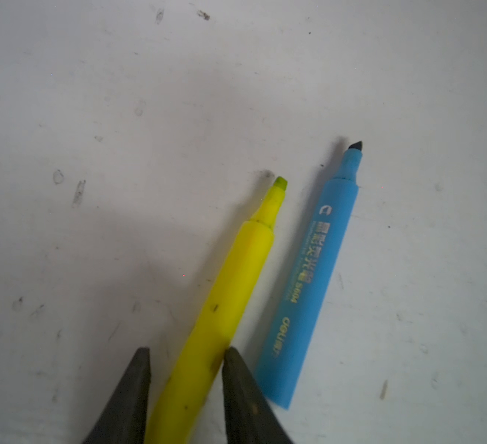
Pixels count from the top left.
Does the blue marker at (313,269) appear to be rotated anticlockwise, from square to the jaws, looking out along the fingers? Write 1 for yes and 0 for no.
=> 0
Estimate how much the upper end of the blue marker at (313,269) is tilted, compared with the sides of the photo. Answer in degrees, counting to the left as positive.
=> -19
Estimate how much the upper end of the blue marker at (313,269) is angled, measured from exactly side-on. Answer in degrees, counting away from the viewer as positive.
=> 18
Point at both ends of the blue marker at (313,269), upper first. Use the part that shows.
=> (358,141) and (268,398)
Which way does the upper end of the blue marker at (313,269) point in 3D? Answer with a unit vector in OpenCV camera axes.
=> [0.39, -0.87, 0.31]
